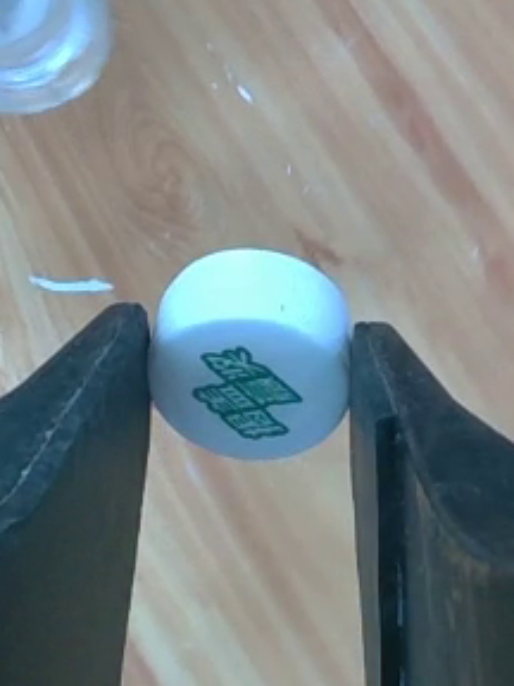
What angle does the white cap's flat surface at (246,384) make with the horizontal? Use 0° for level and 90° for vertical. 47 degrees
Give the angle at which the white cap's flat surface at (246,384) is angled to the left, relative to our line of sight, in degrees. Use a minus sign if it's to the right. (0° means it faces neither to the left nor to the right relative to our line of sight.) 5
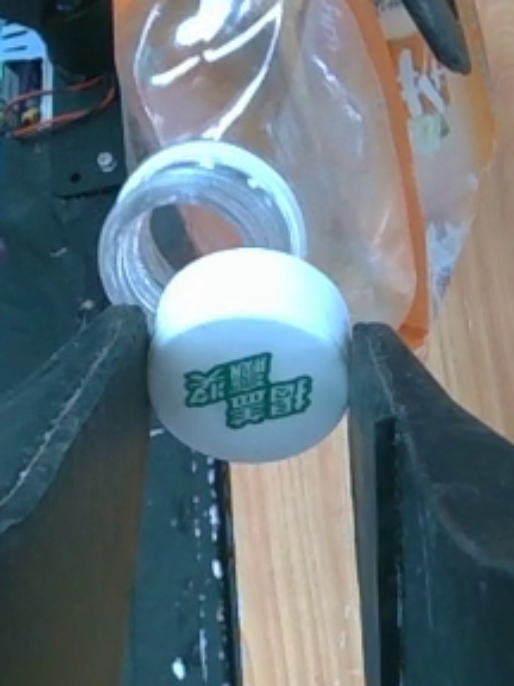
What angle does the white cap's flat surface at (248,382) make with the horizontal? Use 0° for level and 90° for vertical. 56 degrees
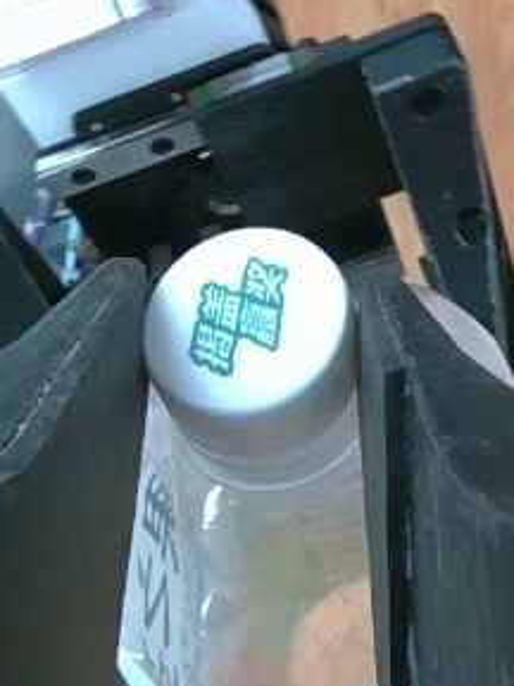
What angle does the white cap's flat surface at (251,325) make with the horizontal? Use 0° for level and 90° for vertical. 15 degrees
